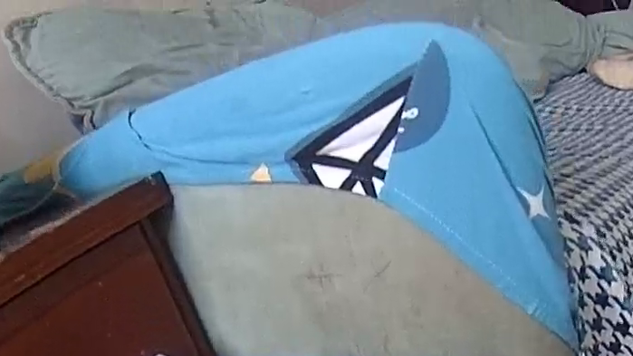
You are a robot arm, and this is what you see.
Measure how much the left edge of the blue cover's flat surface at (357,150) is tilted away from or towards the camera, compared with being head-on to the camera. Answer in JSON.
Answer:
{"direction": "away", "degrees": 31}
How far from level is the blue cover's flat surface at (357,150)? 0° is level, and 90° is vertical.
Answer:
85 deg
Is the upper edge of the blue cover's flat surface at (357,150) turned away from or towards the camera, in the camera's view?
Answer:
towards
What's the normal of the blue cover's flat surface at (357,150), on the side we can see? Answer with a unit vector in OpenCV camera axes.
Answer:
[-0.55, 0.21, -0.80]
